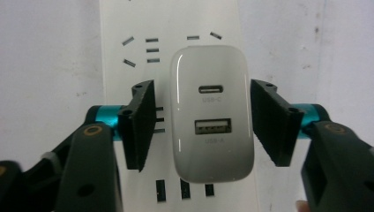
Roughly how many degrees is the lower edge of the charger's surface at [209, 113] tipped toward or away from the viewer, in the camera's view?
Toward by 1 degree

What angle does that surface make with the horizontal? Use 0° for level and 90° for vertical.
4 degrees

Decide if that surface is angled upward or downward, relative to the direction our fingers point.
Up

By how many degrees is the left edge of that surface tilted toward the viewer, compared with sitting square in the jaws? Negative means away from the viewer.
-1

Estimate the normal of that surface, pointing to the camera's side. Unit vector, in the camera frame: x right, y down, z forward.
[-0.01, -0.06, -1.00]

